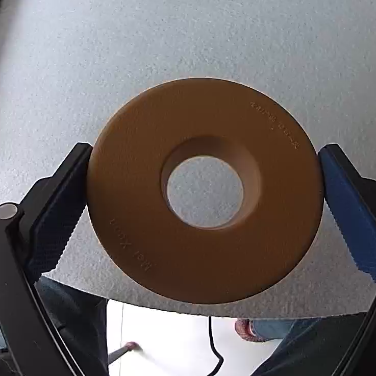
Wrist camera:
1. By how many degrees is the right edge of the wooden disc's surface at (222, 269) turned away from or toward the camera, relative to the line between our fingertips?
2 degrees away from the camera
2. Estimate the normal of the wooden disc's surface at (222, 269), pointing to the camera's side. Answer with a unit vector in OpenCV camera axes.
x=-0.01, y=-0.14, z=-0.99
